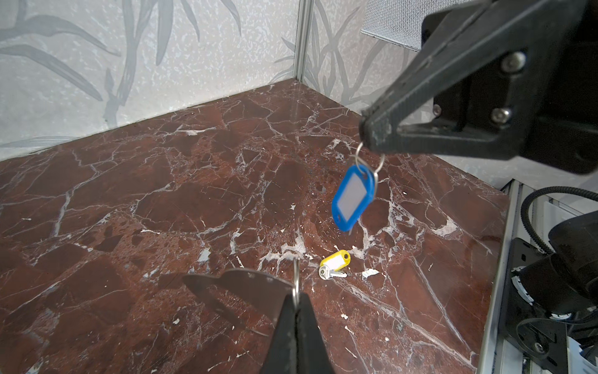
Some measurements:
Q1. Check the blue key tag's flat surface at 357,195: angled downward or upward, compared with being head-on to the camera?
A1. down

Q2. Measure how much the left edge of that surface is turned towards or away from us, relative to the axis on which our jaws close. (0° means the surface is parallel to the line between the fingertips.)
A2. 63 deg away

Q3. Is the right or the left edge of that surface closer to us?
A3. right

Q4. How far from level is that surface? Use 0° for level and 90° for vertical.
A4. 87 deg

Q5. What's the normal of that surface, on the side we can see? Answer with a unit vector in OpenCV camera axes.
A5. (-0.88, 0.19, -0.43)

